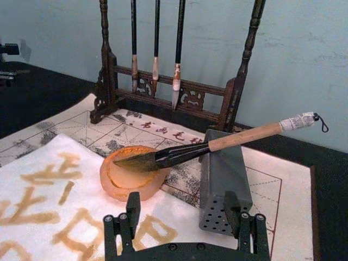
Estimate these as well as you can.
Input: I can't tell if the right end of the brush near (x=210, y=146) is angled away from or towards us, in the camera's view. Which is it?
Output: Towards
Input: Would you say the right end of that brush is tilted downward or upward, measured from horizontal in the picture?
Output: Up
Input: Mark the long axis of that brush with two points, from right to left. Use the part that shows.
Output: (x=319, y=116) and (x=115, y=171)
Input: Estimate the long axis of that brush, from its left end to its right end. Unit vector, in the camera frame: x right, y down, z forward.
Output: [0.88, -0.28, -0.37]
